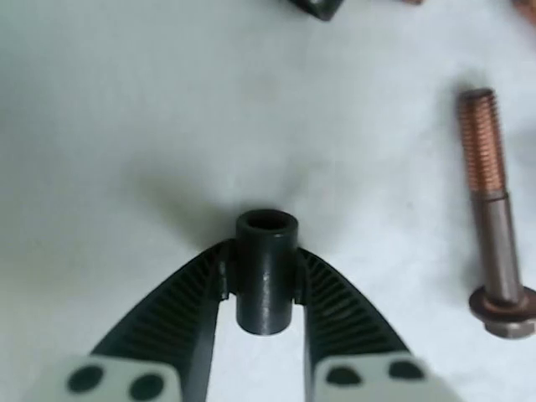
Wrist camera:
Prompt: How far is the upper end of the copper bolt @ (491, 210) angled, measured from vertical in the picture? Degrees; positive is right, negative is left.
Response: -8

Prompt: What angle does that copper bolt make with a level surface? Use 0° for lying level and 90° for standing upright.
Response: 3 deg

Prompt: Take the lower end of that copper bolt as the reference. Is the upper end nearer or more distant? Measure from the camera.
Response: nearer

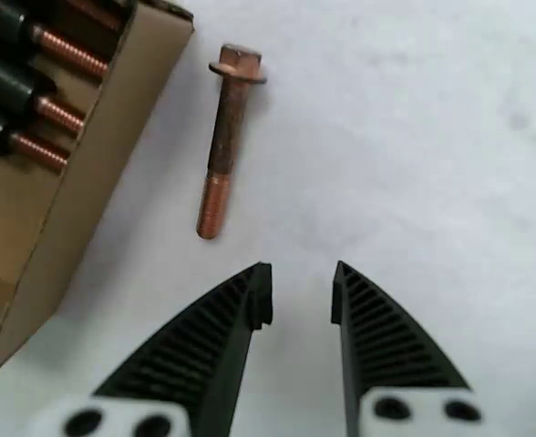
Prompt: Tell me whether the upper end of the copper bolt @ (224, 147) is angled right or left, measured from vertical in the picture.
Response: right

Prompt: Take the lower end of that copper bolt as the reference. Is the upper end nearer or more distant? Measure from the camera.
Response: nearer

